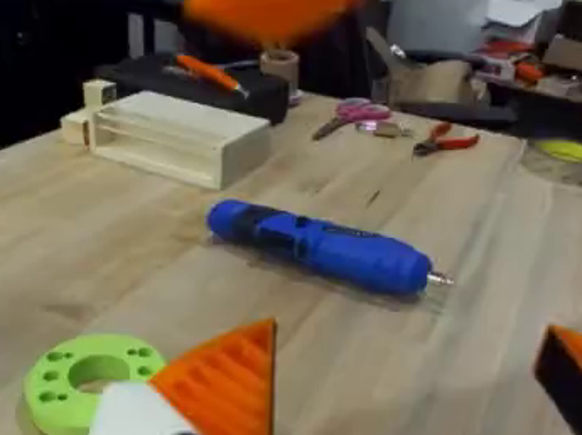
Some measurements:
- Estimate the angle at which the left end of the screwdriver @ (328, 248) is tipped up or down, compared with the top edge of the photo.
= 17 degrees up
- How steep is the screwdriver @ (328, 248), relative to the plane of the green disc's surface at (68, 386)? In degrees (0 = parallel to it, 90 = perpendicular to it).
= 1 degree
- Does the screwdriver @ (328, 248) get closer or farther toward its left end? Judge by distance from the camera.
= farther
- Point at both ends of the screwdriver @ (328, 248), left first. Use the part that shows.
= (208, 212) and (451, 285)
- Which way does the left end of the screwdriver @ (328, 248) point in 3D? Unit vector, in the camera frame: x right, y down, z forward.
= [-0.89, -0.25, 0.39]
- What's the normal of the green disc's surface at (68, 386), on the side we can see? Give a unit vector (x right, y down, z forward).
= [0.09, -0.90, -0.44]
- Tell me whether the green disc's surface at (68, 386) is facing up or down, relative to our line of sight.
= up
